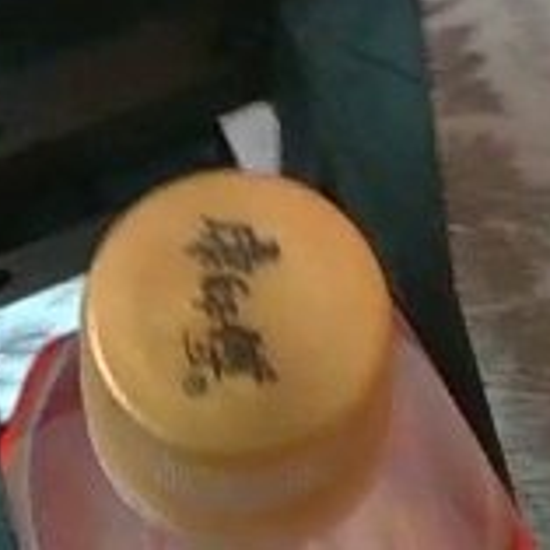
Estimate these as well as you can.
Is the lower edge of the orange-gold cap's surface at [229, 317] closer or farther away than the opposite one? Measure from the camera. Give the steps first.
Normal (right, down, forward): (0.02, -0.45, -0.89)
Result: closer

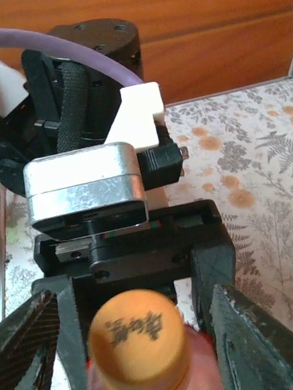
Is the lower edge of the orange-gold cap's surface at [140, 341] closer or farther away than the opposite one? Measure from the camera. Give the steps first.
Normal (right, down, forward): (-0.09, -0.63, -0.77)
Result: closer

